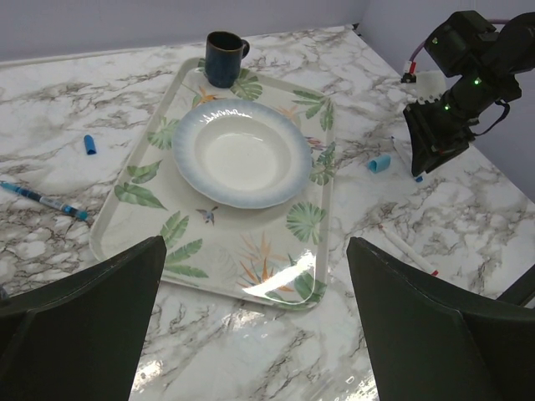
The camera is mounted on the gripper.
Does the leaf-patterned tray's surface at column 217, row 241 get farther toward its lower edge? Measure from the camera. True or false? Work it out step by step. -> Normal (right, down, forward): (0.22, -0.54, -0.81)
Result: false
